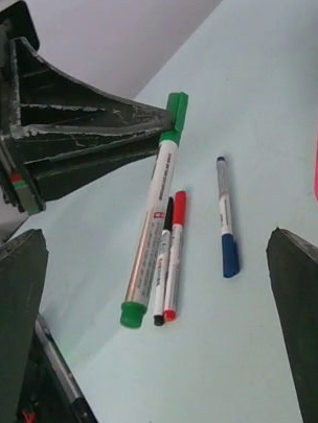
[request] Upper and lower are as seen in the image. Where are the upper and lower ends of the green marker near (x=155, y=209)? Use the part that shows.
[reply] (x=180, y=92) and (x=130, y=327)
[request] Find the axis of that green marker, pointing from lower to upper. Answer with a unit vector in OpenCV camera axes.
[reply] [0.16, -0.78, 0.60]
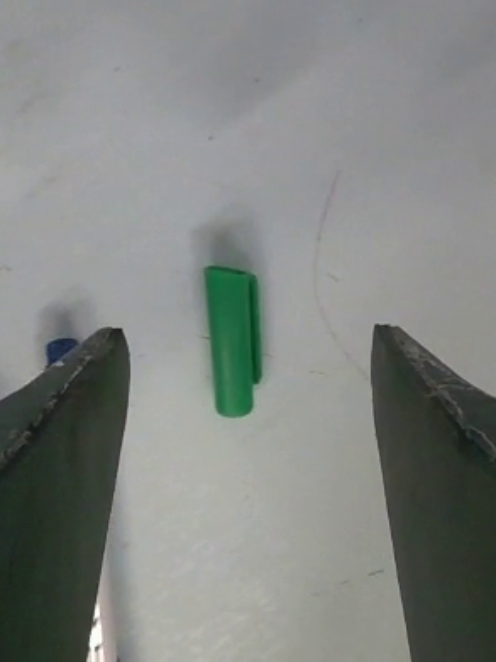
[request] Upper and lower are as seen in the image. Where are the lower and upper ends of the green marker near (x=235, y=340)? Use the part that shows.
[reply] (x=235, y=415) and (x=235, y=266)
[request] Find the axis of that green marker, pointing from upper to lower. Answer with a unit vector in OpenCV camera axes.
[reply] [-0.01, 0.97, 0.25]
